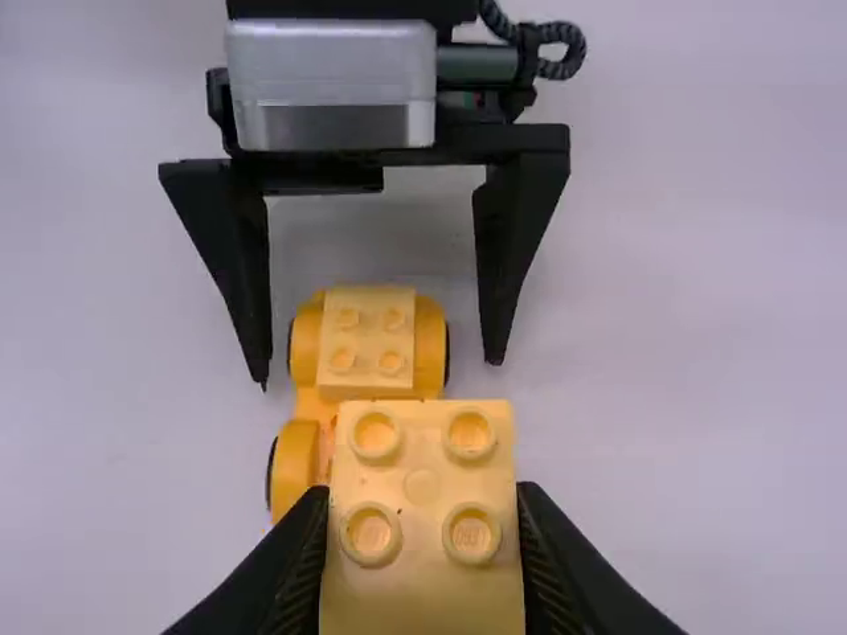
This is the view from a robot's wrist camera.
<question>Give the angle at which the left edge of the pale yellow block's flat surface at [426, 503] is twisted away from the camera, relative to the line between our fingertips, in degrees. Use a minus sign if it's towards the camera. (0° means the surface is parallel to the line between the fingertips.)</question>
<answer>-1</answer>
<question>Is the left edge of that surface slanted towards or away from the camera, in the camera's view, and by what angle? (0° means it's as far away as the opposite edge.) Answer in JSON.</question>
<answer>{"direction": "towards", "degrees": 1}</answer>
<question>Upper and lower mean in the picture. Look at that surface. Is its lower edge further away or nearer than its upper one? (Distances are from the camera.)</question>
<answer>Nearer</answer>
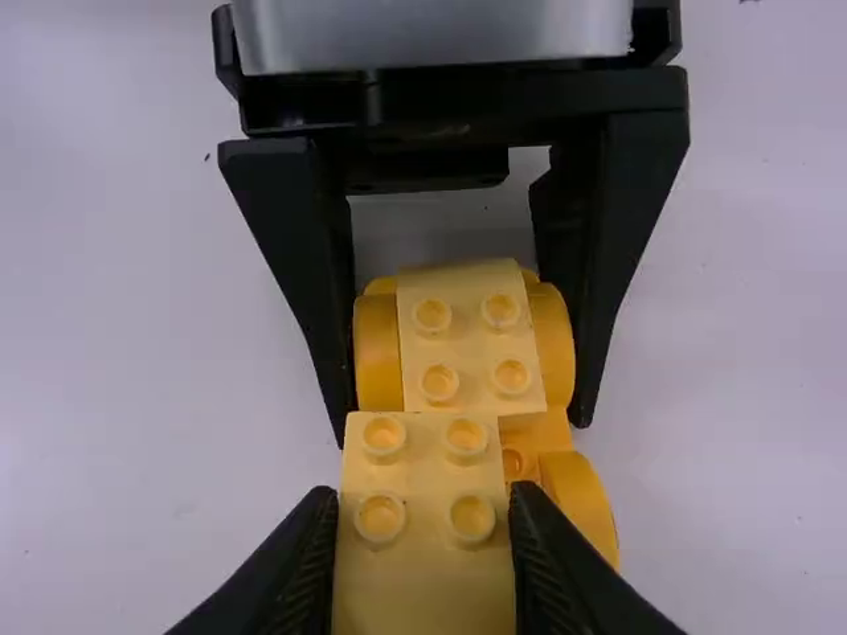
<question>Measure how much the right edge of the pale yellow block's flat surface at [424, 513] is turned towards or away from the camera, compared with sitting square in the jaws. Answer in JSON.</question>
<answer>{"direction": "away", "degrees": 3}</answer>
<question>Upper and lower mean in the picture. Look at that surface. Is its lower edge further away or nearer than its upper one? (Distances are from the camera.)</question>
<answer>Nearer</answer>
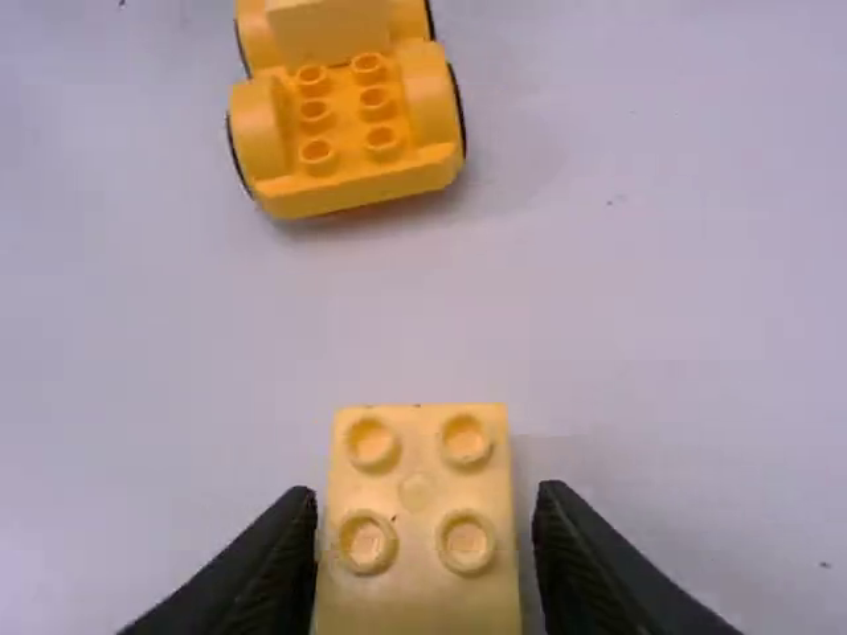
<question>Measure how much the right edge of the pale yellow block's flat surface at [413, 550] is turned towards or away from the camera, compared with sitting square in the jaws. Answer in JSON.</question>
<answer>{"direction": "towards", "degrees": 6}</answer>
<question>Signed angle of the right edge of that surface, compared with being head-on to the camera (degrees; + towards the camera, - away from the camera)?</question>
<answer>8</answer>
